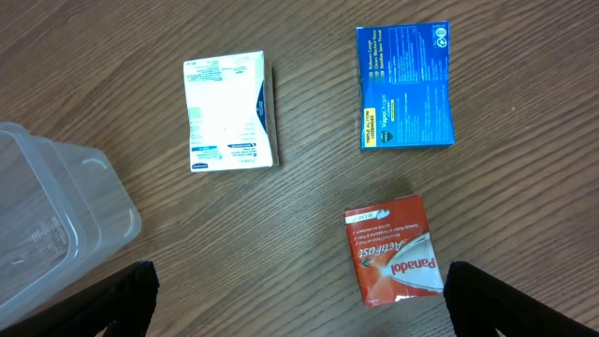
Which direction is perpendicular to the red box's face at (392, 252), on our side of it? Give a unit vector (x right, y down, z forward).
x=-0.13, y=-0.05, z=-0.99
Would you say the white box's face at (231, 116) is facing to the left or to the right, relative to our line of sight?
left
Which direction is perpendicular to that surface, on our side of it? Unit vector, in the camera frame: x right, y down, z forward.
x=-0.10, y=0.00, z=-1.00
